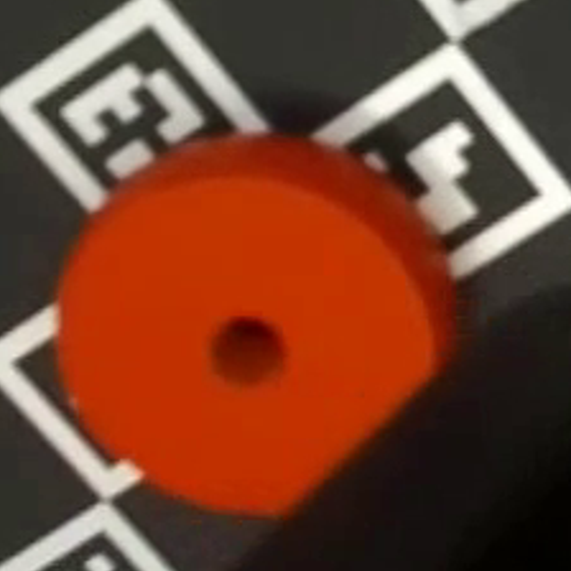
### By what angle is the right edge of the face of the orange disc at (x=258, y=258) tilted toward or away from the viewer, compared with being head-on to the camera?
Toward by 17 degrees.

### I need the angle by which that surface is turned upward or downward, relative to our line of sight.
Down by 27 degrees.

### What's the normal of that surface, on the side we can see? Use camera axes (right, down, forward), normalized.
[-0.26, 0.46, -0.85]

